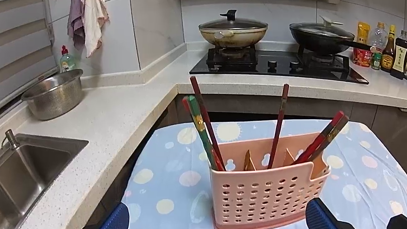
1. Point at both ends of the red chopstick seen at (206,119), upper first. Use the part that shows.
(192,76) and (221,163)
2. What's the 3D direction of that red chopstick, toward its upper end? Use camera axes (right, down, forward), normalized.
[-0.30, -0.91, -0.29]
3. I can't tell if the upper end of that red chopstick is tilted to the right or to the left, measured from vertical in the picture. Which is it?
left
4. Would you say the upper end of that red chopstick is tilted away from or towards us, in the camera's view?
towards
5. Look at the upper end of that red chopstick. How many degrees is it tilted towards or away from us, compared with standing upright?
away by 11°
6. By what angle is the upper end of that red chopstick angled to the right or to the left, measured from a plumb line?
left by 14°
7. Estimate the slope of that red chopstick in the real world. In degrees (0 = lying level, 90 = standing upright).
73°
